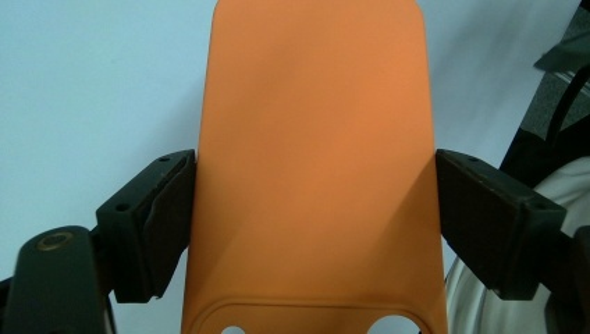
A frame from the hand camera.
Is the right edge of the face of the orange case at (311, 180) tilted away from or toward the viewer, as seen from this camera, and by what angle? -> 5 degrees away from the viewer
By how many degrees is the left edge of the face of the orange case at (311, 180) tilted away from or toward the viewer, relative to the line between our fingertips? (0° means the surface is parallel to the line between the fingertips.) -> 2 degrees toward the viewer
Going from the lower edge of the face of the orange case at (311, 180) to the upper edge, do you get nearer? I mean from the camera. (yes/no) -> No
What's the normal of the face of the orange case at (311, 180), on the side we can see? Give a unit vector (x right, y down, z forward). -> (0.03, -0.22, -0.98)
